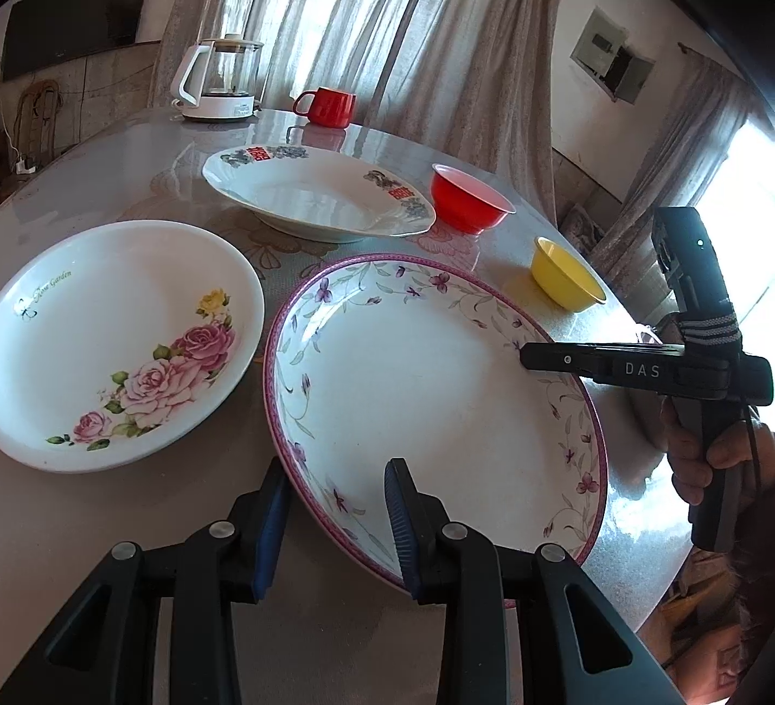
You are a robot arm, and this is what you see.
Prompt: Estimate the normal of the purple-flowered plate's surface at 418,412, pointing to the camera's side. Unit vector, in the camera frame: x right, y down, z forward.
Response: [0.39, -0.62, -0.68]

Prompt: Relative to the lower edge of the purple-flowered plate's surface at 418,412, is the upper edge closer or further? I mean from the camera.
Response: Further.

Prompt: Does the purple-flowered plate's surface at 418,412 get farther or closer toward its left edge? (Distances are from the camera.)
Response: Closer.

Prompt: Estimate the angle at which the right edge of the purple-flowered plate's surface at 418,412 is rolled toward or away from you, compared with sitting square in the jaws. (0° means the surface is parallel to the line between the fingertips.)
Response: 16° away from me.

